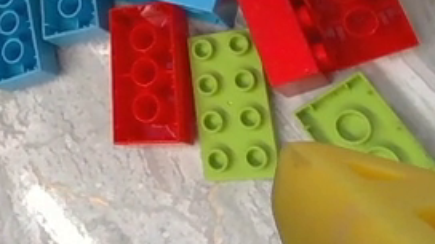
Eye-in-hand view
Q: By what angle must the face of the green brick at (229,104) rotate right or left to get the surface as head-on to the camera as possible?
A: turn it 14° right
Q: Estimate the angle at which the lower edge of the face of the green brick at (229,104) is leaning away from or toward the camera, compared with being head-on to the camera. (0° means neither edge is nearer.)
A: 7° toward
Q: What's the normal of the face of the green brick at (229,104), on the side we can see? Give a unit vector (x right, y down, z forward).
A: (-0.26, -0.09, -0.96)
